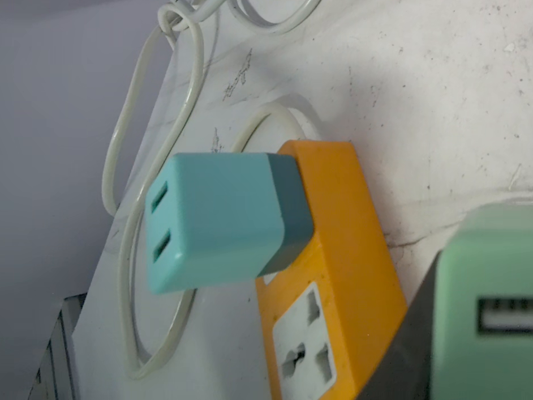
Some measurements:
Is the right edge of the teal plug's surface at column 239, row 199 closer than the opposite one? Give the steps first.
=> Normal (right, down, forward): (0.37, -0.53, -0.76)
Result: nope
